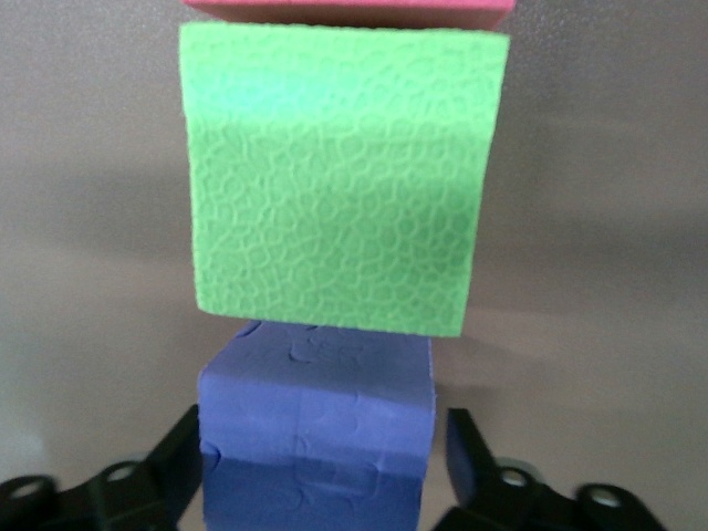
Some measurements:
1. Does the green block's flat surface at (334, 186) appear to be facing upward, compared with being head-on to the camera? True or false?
False
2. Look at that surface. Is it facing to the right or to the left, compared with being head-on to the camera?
Left
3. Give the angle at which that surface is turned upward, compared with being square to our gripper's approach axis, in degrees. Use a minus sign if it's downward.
-16
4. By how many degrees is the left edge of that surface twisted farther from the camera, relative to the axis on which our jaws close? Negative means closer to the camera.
7
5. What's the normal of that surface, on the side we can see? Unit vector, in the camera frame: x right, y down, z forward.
(-0.13, 0.34, -0.93)
